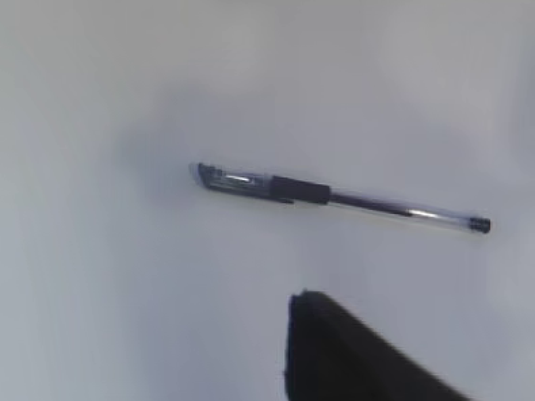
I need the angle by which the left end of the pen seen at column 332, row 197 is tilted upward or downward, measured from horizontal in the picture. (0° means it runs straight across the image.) 10° up
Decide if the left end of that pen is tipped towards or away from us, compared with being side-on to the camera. Towards
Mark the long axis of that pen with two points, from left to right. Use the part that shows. column 195, row 174 and column 491, row 224
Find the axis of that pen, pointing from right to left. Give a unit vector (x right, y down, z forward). (-0.94, -0.16, -0.29)
